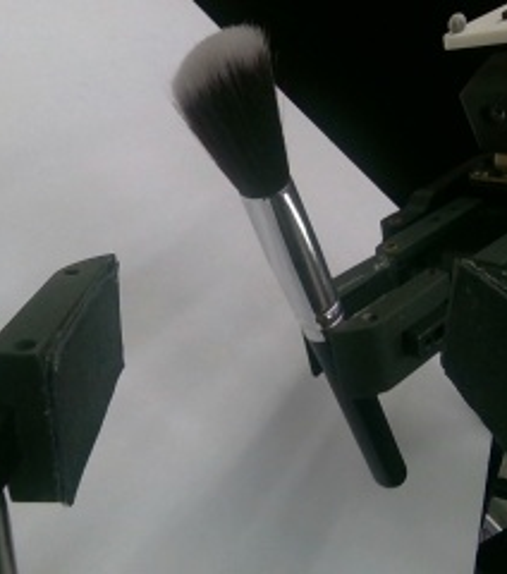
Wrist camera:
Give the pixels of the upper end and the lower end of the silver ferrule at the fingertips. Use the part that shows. [264, 188] and [330, 337]
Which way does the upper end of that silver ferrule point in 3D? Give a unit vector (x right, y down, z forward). (-0.39, -0.76, -0.51)
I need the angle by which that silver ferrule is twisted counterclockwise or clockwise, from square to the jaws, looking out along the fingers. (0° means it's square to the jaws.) Counterclockwise by 25 degrees.
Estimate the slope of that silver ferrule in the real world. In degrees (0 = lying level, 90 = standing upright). 31 degrees.
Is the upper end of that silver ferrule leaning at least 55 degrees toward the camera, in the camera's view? No.
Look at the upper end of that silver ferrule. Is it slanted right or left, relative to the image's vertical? Left.
